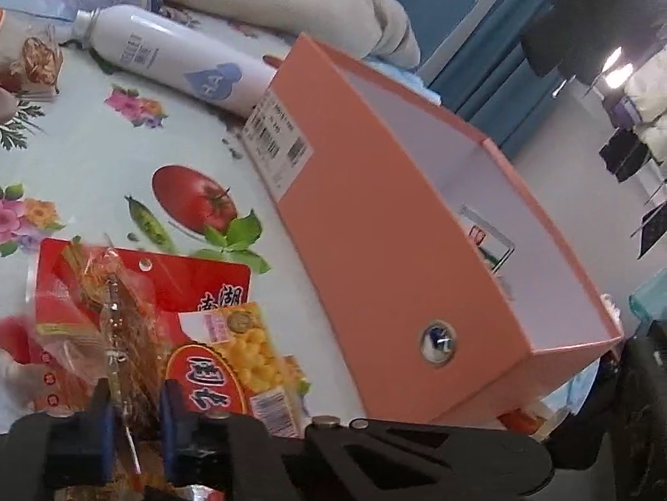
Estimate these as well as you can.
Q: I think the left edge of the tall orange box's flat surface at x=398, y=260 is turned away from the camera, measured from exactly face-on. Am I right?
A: yes
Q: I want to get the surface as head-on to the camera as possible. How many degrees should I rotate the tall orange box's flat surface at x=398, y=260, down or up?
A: turn it down by 6 degrees
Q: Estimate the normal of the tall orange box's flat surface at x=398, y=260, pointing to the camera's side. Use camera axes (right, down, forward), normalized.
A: x=-0.69, y=-0.10, z=-0.71
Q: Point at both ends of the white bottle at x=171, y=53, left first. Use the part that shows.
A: x=76, y=16 and x=264, y=96
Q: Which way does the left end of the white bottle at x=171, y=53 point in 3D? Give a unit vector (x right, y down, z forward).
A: x=-0.77, y=-0.34, z=-0.54
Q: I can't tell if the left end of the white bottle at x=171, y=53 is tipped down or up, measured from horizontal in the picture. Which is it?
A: up
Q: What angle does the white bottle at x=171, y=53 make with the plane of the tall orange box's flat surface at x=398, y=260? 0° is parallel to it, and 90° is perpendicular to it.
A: 72 degrees
